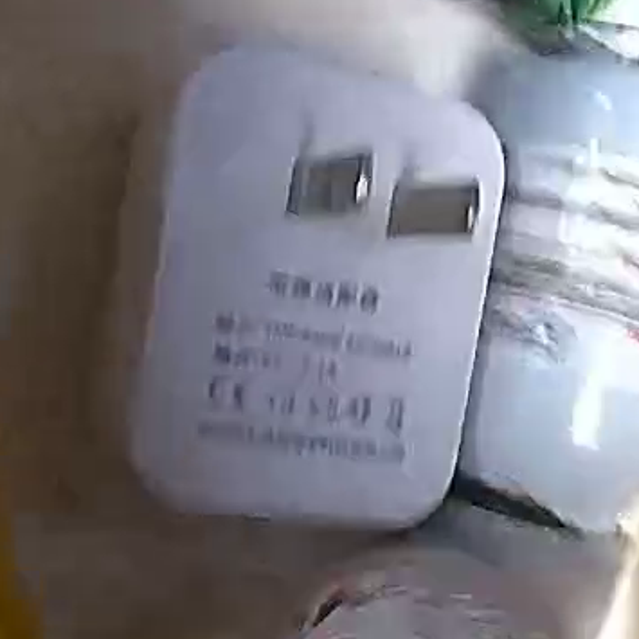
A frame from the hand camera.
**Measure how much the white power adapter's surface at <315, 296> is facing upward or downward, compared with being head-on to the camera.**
down by 2°

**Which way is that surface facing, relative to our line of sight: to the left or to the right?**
right

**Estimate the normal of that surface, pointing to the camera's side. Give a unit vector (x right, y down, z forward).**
x=0.40, y=0.05, z=-0.91

